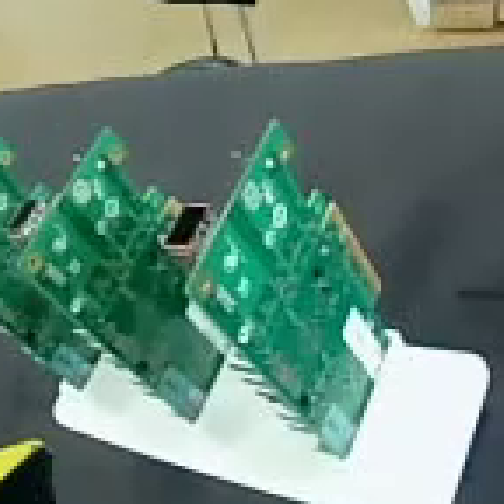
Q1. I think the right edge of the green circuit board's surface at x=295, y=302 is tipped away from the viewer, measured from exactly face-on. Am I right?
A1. Yes.

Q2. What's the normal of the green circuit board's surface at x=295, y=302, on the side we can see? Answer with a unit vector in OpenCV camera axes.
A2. [0.80, 0.07, -0.59]

